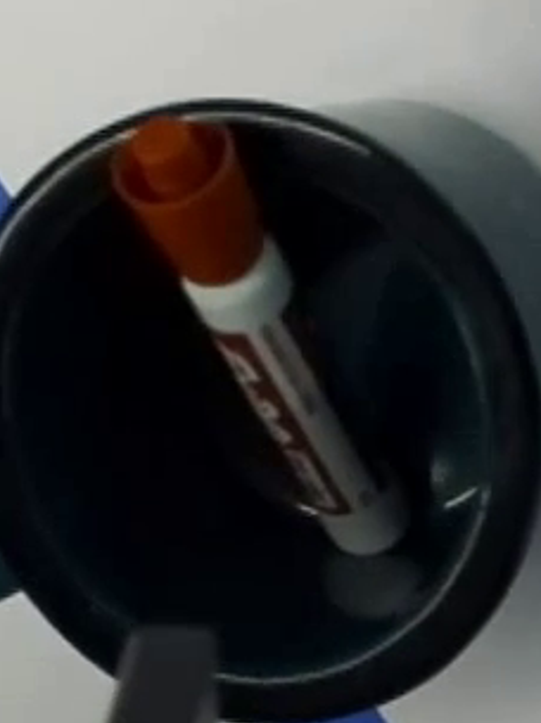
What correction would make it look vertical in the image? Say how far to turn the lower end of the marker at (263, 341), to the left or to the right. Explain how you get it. Ends: lower (372, 558); upper (151, 119)
Result: turn it left by 27°
